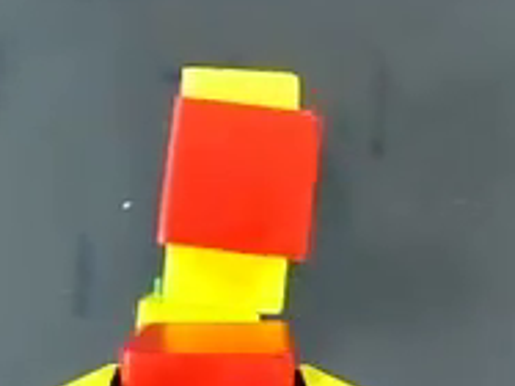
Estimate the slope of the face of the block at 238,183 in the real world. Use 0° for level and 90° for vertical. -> 2°.
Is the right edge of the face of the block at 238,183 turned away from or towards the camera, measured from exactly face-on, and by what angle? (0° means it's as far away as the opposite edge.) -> 2° away.
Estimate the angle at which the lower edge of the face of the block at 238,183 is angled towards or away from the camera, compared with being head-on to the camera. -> 3° towards.
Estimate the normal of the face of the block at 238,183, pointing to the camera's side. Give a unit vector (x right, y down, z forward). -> x=0.07, y=-0.04, z=-1.00
